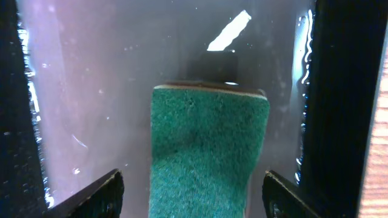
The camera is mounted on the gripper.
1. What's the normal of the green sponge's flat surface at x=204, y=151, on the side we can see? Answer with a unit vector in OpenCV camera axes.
x=-0.09, y=0.18, z=-0.98
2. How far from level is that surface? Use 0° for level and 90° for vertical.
2 degrees
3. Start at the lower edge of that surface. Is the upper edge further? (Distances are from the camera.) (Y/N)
N
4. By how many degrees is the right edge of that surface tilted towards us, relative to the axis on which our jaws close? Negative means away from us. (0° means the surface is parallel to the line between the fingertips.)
5
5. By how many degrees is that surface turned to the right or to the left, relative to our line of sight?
3 degrees to the left
